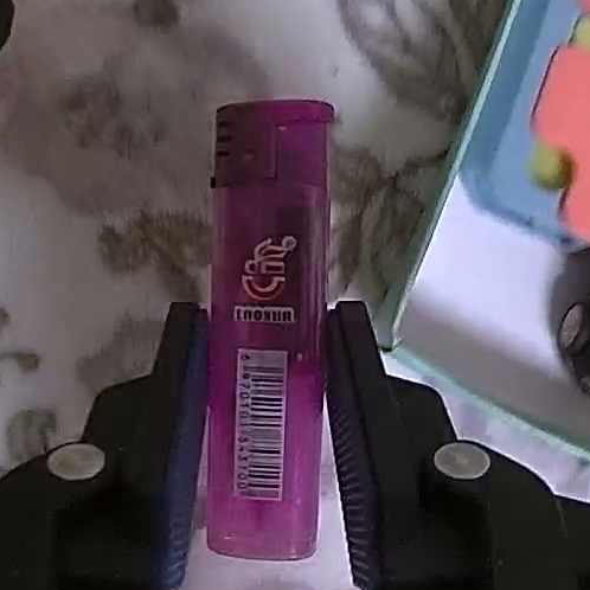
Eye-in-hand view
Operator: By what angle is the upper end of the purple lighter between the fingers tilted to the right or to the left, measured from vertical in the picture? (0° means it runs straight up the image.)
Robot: 1 deg to the right
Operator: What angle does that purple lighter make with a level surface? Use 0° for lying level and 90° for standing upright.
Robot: 5 deg
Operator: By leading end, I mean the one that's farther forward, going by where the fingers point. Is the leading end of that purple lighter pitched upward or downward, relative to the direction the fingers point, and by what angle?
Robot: 65 deg upward
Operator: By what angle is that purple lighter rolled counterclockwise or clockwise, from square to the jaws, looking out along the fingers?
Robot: 1 deg clockwise
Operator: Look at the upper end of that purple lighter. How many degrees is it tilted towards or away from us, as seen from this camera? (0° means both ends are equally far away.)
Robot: 6 deg towards us
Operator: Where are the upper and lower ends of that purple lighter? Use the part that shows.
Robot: [271, 99] and [263, 558]
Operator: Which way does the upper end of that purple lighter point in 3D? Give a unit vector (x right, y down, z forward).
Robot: (0.01, -1.00, -0.04)
